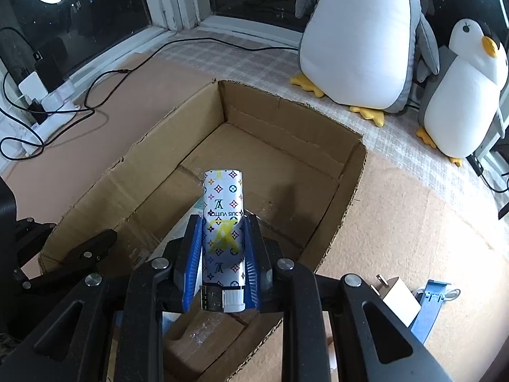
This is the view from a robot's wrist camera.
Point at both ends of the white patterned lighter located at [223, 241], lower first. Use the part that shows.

[223, 312] and [223, 169]

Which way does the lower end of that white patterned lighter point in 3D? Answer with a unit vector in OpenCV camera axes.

[0.05, 0.95, -0.31]

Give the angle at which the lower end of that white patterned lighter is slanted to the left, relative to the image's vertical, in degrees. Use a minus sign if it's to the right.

0

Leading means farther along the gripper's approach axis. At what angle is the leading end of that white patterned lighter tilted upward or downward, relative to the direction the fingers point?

50 degrees upward

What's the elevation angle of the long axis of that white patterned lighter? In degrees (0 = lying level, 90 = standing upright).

9 degrees

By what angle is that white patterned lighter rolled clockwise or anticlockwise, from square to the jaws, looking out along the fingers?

0 degrees

